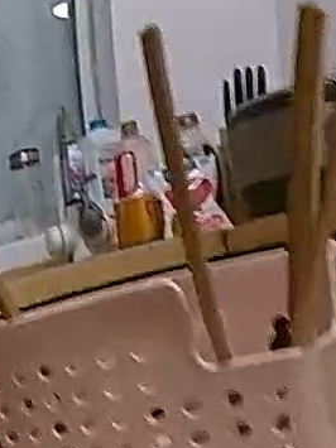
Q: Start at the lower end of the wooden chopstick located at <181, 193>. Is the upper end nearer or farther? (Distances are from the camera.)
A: nearer
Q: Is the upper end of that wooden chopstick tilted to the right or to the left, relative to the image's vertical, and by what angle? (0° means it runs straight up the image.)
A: to the left by 12 degrees
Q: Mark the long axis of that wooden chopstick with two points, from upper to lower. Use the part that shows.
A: <149, 24> and <223, 364>
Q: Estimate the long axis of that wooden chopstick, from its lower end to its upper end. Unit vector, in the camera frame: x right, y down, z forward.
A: [-0.25, -0.89, -0.38]
